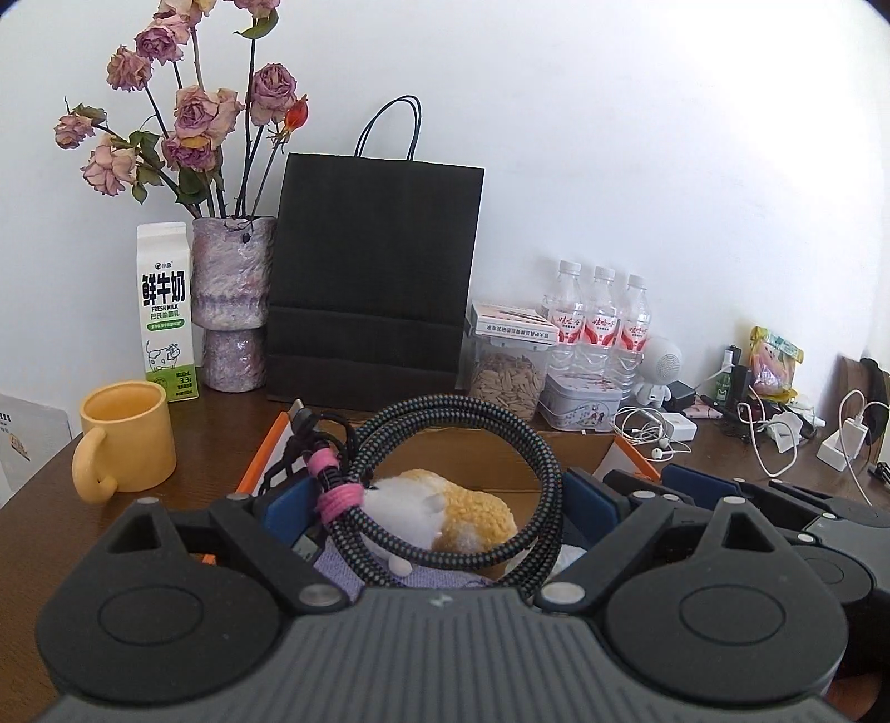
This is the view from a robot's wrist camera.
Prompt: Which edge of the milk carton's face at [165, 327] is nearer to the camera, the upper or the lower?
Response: the upper edge

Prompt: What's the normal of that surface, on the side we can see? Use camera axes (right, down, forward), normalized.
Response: [0.67, 0.29, -0.68]

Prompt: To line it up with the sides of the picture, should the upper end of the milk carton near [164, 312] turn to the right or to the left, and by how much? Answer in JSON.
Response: {"turn": "right", "degrees": 3}

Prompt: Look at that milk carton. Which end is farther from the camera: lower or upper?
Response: the lower end

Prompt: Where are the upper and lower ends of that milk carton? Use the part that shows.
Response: [164, 222] and [173, 402]

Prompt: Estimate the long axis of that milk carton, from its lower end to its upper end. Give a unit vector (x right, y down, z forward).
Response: [0.09, -0.95, -0.29]

